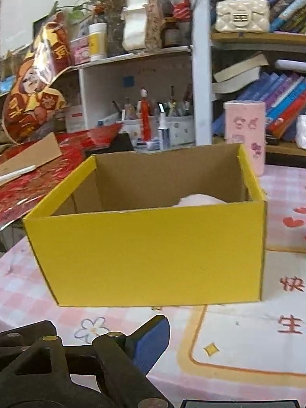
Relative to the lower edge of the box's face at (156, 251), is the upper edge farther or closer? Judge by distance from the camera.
Closer
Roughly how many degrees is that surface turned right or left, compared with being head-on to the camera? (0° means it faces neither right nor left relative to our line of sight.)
Left by 10 degrees
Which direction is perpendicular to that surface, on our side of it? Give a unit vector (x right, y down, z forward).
[-0.16, 0.45, -0.88]
